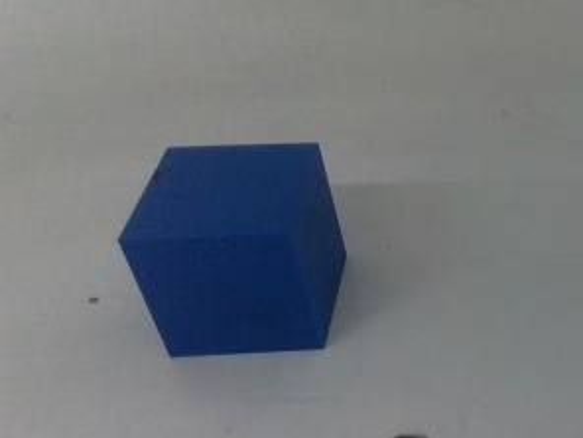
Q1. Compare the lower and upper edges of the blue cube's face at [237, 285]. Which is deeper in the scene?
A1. The lower edge

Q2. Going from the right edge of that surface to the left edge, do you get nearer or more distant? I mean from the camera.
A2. More distant

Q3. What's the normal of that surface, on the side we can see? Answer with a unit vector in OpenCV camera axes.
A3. x=-0.16, y=0.63, z=-0.76

